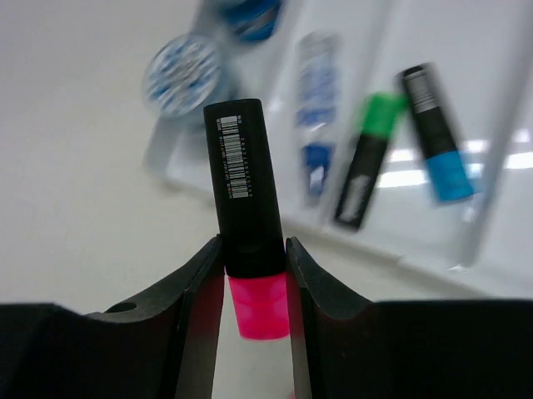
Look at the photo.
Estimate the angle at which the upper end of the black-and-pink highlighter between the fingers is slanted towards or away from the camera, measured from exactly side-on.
7 degrees towards the camera.

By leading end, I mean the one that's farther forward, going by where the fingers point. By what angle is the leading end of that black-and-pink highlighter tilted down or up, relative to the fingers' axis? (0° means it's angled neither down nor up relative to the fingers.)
44 degrees up.

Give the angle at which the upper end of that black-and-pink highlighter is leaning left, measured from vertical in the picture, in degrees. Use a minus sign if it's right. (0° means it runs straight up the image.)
7

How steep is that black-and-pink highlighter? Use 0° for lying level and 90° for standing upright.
13 degrees.

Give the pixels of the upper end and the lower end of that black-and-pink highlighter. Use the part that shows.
(233, 100) and (263, 341)

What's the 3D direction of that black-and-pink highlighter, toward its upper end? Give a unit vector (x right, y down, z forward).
(-0.12, -0.99, -0.06)

